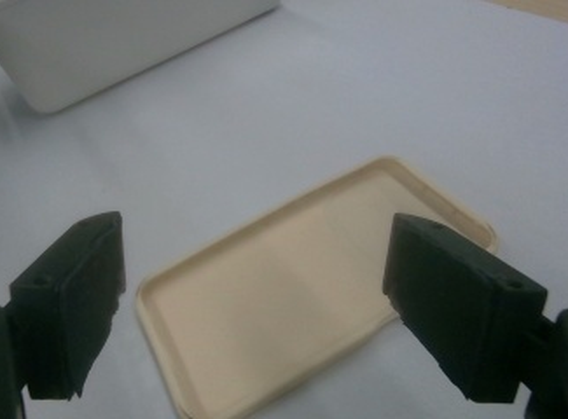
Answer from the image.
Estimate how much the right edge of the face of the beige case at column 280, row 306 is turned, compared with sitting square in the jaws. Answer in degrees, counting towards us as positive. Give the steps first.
Normal (right, down, forward): x=-0.04, y=-0.62, z=-0.78
Line between the fingertips: x=0.98, y=0.01, z=0.17
Result: 10

